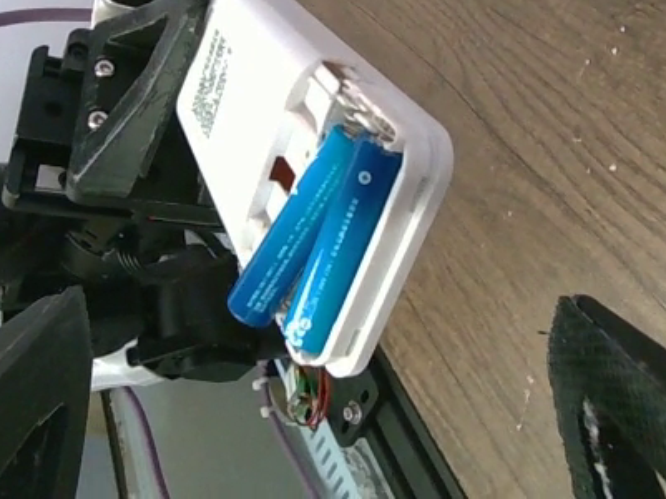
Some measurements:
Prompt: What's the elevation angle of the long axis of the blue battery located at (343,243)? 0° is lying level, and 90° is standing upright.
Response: 3°

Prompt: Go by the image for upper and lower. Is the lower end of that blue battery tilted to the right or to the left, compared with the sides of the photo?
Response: Left

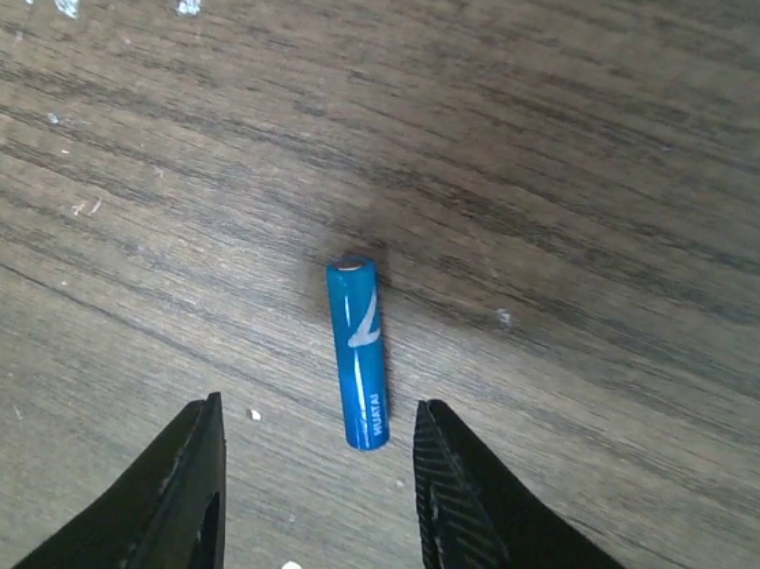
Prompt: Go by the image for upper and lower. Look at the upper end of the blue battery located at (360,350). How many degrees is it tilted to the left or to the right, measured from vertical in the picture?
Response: 6° left

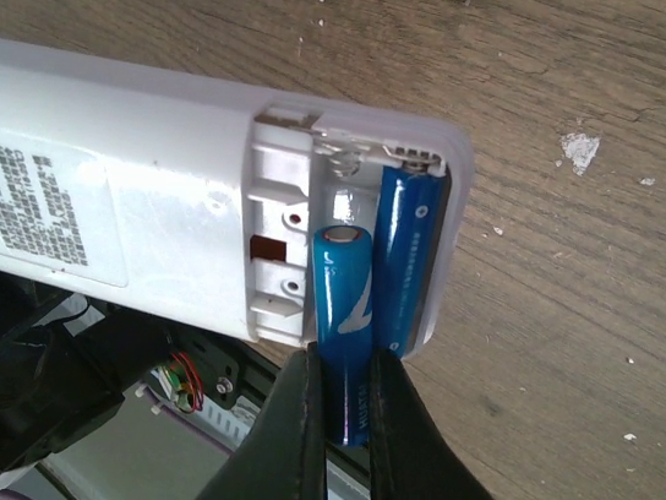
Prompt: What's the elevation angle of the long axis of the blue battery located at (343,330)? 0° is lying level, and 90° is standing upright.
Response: 1°

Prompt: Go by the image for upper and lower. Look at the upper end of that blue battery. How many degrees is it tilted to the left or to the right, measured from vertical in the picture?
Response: 4° left

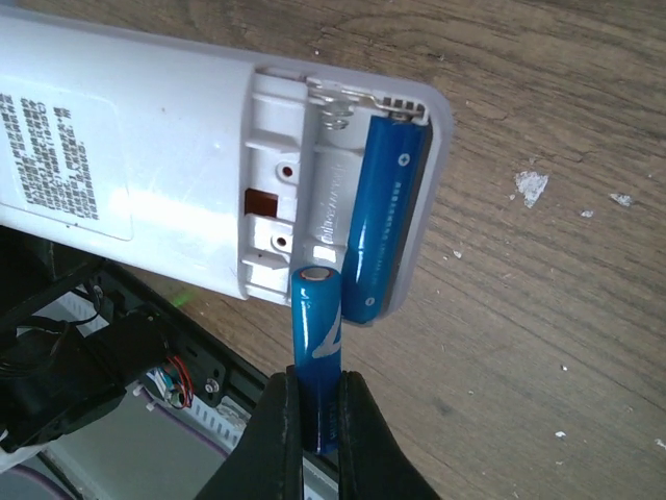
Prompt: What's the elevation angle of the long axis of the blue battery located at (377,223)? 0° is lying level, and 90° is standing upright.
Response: 2°

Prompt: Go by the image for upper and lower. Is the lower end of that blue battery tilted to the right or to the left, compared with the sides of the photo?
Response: Left

